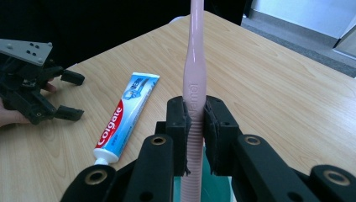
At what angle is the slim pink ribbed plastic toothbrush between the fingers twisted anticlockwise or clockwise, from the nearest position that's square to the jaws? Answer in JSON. {"direction": "anticlockwise", "degrees": 1}
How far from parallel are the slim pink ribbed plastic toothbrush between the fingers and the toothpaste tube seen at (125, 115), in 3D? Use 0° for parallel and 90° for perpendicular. 51°
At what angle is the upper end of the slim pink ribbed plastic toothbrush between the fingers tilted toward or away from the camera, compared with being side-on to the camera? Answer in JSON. {"direction": "toward", "degrees": 7}
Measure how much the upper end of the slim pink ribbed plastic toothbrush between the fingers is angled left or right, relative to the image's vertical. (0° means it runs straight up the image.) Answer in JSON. {"direction": "none", "degrees": 0}
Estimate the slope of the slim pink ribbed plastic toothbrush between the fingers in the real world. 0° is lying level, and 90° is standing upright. 45°
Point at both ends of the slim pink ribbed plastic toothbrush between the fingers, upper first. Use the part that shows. (195, 0) and (194, 201)
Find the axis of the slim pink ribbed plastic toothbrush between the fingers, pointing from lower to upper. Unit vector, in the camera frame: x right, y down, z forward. x=0.00, y=-1.00, z=-0.09
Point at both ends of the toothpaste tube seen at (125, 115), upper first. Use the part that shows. (146, 69) and (101, 166)
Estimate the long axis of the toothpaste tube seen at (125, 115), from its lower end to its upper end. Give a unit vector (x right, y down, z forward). x=0.16, y=-0.70, z=0.69
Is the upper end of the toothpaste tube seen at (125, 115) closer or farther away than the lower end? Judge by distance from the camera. Farther away
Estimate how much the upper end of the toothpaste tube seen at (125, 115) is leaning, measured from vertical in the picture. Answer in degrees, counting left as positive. -25
